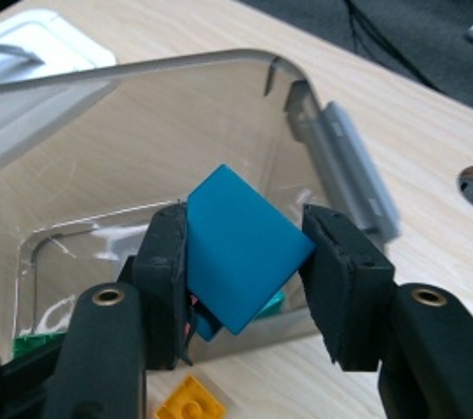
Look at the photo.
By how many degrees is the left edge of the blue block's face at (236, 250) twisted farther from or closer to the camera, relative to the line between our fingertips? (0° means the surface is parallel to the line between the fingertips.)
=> farther by 9°
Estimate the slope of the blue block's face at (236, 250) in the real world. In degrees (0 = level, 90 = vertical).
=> 17°
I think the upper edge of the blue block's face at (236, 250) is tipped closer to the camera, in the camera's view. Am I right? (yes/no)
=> no
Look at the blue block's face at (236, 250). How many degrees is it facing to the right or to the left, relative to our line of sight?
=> left by 6°
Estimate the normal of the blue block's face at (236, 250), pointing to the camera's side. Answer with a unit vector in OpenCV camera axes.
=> [-0.10, -0.26, -0.96]
